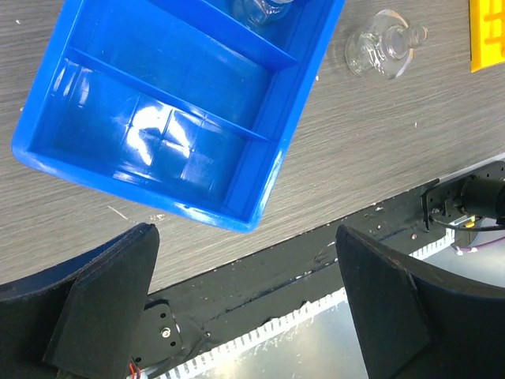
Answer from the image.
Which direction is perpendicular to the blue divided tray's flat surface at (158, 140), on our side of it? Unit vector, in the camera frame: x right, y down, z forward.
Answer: (0.39, 0.16, -0.91)
